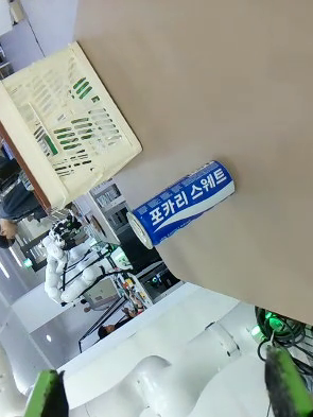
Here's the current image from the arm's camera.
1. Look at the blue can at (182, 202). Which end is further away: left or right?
Right
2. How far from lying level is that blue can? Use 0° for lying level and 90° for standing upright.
88°
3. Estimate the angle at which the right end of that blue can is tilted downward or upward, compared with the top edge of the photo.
Up by 33°
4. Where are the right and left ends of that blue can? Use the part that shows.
(229, 173) and (135, 233)
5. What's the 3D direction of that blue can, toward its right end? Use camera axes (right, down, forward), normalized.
x=0.82, y=-0.53, z=0.22
